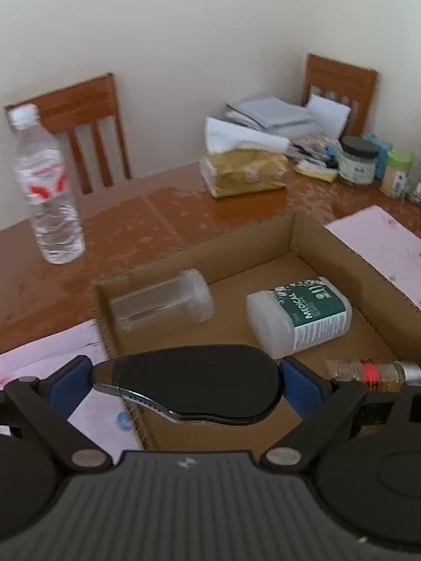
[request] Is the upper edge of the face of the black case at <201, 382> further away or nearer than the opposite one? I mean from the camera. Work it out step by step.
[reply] Normal (right, down, forward): [0.00, -0.69, -0.72]
Result: further away
